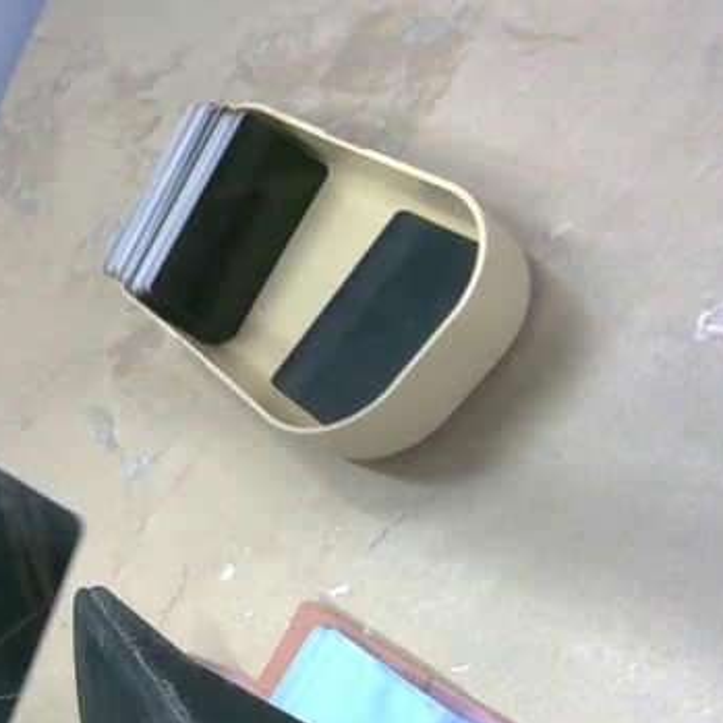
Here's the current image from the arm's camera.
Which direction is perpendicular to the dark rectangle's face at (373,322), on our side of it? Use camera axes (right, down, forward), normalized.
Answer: x=-0.53, y=-0.37, z=-0.76
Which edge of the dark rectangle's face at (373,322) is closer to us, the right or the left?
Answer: right
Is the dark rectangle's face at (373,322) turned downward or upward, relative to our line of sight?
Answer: up
